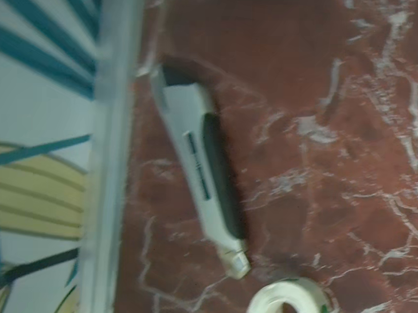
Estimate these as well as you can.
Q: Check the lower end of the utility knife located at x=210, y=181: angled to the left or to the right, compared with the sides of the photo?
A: to the right
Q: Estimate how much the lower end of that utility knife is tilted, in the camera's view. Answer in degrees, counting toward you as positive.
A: 10
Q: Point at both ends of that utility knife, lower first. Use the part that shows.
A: x=238, y=278 and x=176, y=64
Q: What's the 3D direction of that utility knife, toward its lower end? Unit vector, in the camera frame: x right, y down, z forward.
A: (0.17, 0.96, -0.21)
